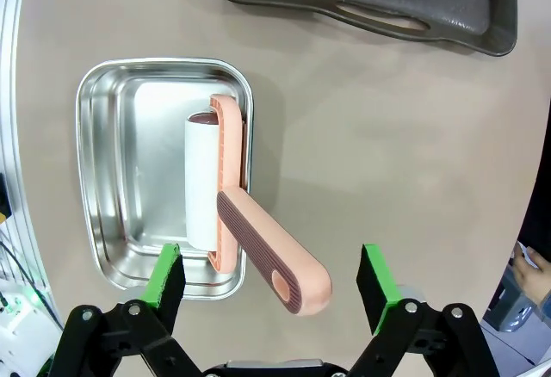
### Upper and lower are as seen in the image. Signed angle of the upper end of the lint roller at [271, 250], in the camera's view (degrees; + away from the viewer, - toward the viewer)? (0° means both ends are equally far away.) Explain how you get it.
Ends: upper [223, 188]; lower [321, 310]
Axis, lower to upper (right, down, forward): [-0.43, -0.37, 0.83]
Result: 52

